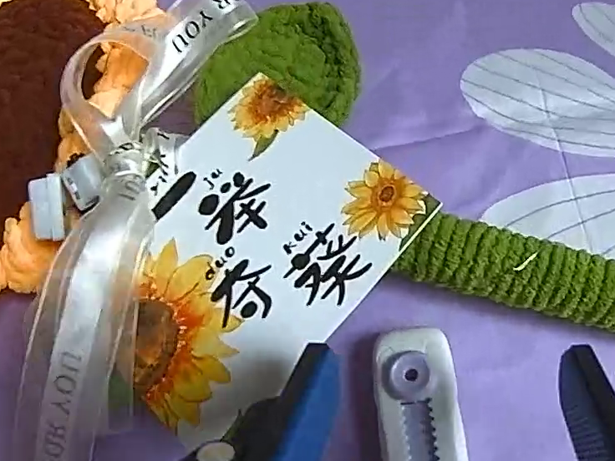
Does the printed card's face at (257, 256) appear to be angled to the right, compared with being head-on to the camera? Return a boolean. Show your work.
Normal (right, down, forward): (-0.24, -0.37, -0.90)
Result: false
